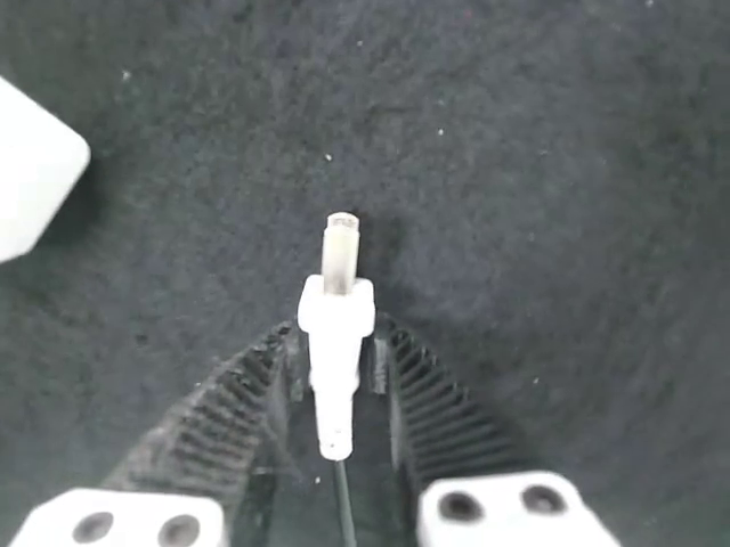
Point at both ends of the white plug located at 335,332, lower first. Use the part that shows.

331,460 and 339,213

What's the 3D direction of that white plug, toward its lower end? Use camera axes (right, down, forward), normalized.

(-0.05, 0.93, 0.37)

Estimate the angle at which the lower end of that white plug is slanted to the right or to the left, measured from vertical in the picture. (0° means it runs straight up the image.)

2 deg to the left

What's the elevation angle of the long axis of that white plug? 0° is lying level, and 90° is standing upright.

7 deg

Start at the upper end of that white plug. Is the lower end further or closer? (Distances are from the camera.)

Further

